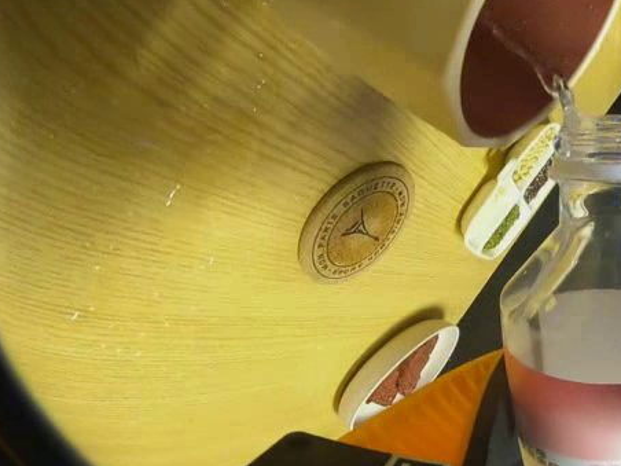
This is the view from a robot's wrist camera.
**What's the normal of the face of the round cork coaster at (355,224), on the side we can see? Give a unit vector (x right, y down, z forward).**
(0.61, 0.46, -0.65)

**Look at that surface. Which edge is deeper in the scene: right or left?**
The right edge

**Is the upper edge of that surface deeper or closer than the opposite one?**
Closer

